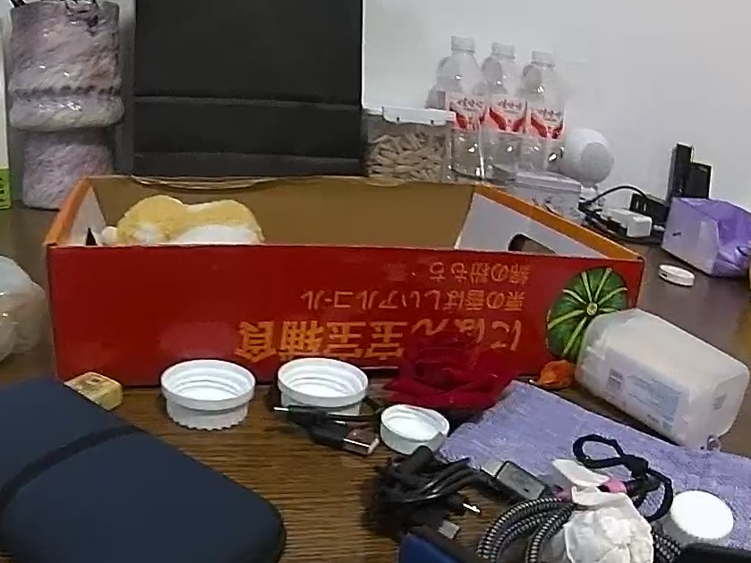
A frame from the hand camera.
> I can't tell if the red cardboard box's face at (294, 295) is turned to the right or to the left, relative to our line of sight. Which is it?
right
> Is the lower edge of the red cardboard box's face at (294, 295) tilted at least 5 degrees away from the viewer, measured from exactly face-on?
yes
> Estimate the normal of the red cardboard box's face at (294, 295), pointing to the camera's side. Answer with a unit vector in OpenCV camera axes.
x=0.32, y=0.33, z=-0.89
